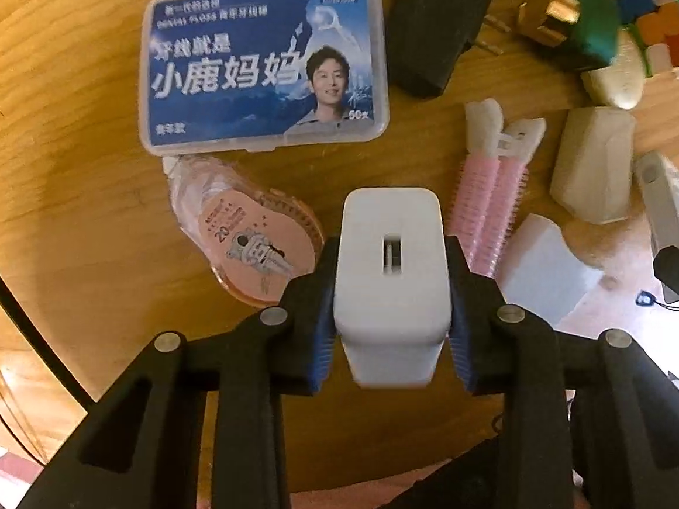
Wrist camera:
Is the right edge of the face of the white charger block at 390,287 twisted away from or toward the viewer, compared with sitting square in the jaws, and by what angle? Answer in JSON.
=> {"direction": "toward", "degrees": 3}
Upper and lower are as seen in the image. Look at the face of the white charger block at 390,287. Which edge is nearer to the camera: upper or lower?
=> The lower edge
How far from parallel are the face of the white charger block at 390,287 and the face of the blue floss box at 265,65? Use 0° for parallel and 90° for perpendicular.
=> 60°
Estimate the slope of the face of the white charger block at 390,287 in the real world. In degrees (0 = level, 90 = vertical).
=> 60°
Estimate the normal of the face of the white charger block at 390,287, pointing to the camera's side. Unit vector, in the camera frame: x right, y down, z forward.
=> x=-0.14, y=-0.64, z=-0.75
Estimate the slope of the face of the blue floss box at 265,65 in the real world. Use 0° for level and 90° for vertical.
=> 2°
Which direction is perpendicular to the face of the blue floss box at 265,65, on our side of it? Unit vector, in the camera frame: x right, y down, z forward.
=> x=0.06, y=0.32, z=-0.94
